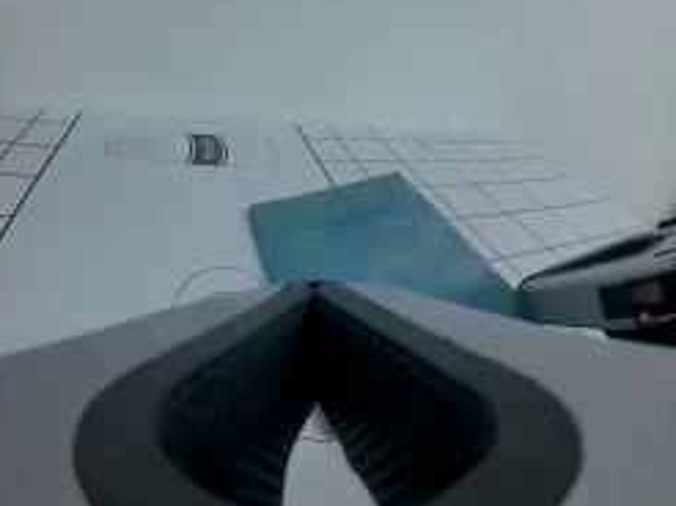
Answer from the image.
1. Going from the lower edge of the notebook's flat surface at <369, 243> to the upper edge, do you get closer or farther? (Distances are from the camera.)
Farther.
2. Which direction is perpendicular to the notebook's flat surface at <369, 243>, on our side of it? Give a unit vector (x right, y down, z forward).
[-0.01, -0.74, -0.67]
